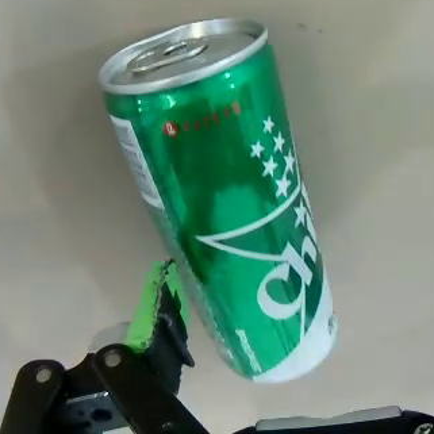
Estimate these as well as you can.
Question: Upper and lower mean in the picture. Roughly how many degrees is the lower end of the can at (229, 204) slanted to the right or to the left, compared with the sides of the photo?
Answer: Right by 18°.

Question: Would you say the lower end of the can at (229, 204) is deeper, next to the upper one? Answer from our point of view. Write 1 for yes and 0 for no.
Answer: 1

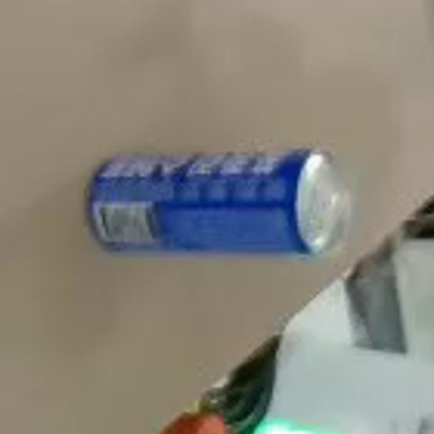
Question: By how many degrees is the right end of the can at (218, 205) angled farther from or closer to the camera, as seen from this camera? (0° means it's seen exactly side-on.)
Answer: Closer by 31°.

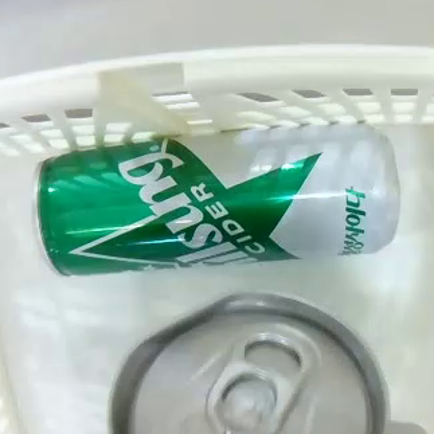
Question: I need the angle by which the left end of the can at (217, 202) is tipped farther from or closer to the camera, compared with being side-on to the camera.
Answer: Farther by 4°.

